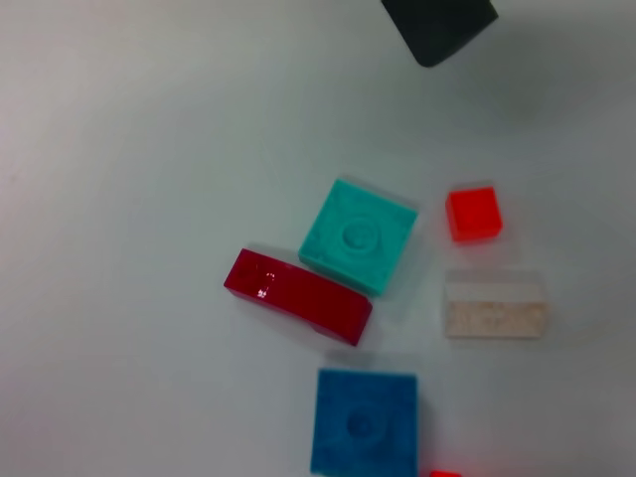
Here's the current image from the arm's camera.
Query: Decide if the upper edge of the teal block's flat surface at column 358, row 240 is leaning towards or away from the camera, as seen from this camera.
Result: away
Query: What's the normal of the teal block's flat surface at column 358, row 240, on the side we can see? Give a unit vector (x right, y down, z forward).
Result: [0.02, -0.34, -0.94]
